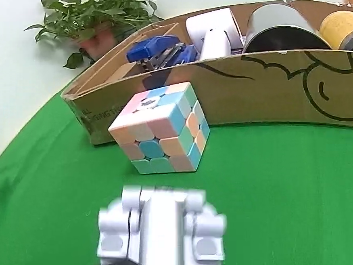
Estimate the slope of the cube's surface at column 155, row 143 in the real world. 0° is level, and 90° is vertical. 87 degrees.
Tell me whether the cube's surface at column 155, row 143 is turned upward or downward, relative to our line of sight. Downward.
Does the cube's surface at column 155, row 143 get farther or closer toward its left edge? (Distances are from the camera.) Farther.
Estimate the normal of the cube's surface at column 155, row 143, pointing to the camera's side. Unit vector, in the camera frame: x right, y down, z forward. [-0.26, 0.55, -0.79]
